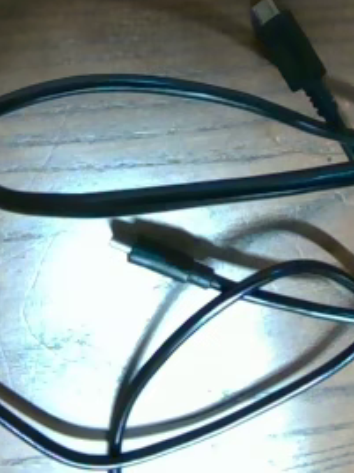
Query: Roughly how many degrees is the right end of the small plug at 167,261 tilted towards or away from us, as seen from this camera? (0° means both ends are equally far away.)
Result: 6° away.
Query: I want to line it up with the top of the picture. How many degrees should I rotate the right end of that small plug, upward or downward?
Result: Turn it 23° up.
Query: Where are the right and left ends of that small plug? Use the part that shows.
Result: 222,284 and 112,238
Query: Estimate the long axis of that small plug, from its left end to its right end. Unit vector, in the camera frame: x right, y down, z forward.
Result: (0.92, 0.39, 0.10)
